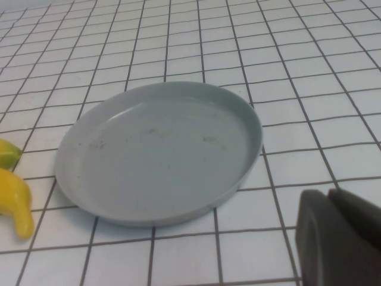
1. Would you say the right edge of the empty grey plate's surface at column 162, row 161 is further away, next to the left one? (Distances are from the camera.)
No
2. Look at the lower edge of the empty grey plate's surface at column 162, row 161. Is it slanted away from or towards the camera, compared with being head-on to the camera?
Towards
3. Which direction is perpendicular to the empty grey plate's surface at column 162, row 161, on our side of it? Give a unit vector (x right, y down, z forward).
(-0.13, -0.75, -0.65)
